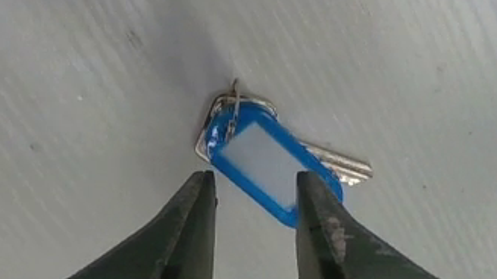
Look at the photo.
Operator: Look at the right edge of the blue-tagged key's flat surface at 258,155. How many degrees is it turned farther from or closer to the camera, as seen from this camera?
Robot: 5 deg farther
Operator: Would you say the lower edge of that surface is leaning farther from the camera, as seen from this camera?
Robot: yes
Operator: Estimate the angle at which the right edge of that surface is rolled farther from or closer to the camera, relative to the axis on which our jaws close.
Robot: 4 deg farther
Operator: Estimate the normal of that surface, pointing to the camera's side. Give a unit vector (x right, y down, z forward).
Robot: x=0.06, y=0.46, z=-0.89
